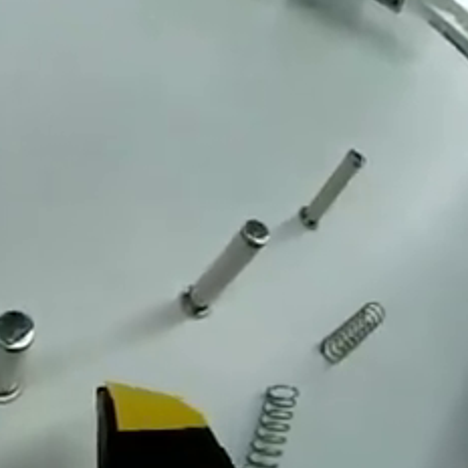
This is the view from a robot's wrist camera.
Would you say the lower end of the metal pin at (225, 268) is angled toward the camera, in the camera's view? nope
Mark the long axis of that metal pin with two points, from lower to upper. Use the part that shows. (187, 312) and (262, 223)
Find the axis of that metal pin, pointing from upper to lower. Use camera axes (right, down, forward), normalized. [-0.45, 0.58, 0.68]
